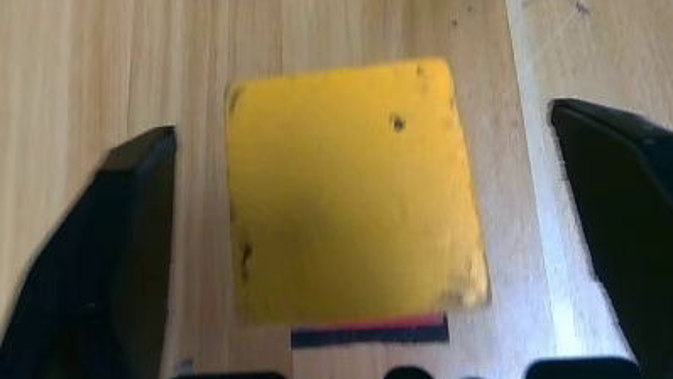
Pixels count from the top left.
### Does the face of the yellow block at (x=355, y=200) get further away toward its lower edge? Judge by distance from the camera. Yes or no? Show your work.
Normal (right, down, forward): (-0.06, -0.21, -0.98)
Result: No.

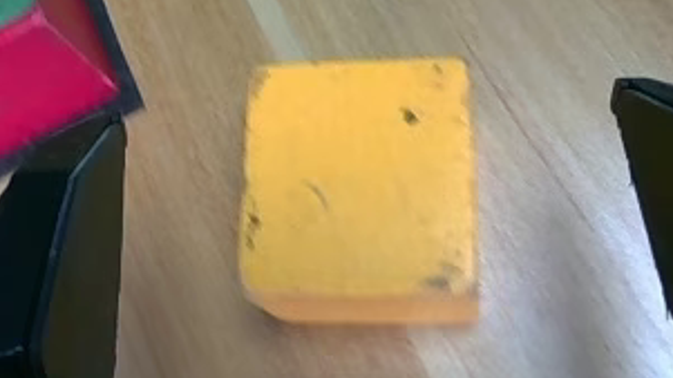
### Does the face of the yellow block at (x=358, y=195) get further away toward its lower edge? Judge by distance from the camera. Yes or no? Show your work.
Normal (right, down, forward): (-0.14, -0.27, -0.95)
Result: No.

